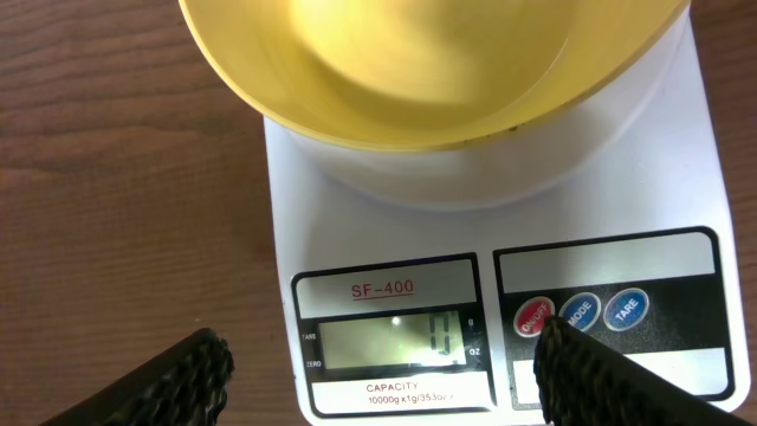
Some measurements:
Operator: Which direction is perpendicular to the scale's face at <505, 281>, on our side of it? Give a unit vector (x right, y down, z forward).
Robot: x=-0.18, y=0.02, z=-0.98
